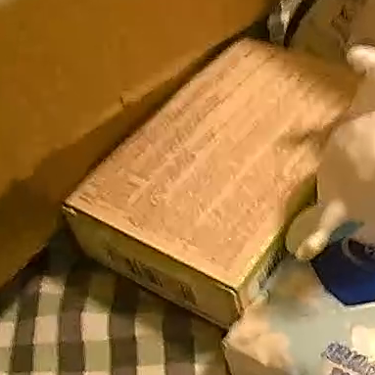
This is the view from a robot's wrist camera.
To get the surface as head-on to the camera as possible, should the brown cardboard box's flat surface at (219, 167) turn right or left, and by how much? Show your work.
Normal (right, down, forward): (-0.19, -0.70, -0.69)
Result: Turn it 12° right.

